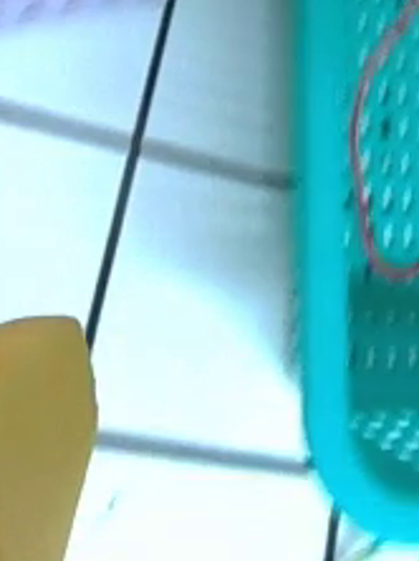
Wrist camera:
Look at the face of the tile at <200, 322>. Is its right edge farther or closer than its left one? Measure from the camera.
Farther.
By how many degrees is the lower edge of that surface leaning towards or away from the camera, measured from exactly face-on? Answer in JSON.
{"direction": "towards", "degrees": 5}
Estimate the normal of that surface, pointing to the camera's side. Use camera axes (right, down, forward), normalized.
[0.28, -0.11, -0.95]
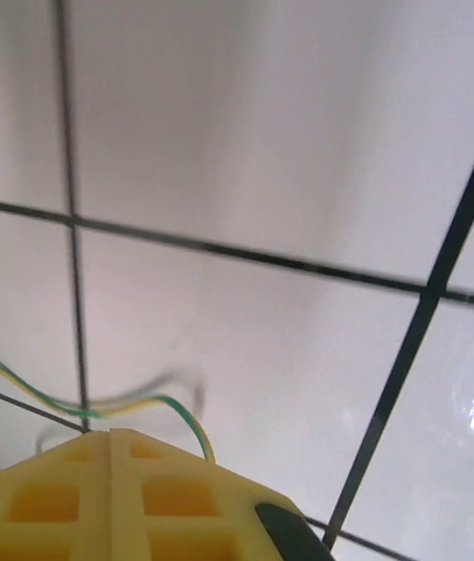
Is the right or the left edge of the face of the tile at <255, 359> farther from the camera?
Left.
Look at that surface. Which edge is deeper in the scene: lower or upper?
Lower.
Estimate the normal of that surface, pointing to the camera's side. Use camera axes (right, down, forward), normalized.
[-0.23, 0.47, -0.85]
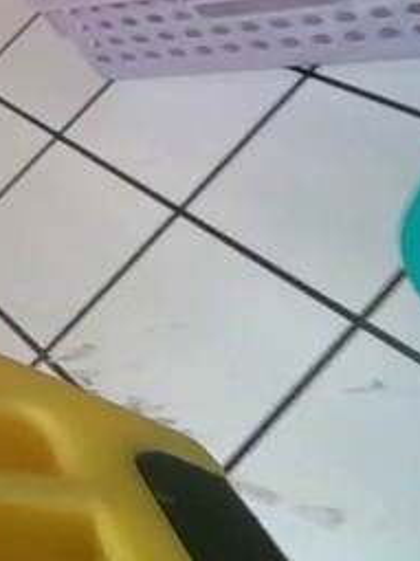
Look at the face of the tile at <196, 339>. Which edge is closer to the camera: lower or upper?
Lower.
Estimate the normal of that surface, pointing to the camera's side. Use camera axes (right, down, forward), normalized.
[-0.31, -0.49, -0.81]
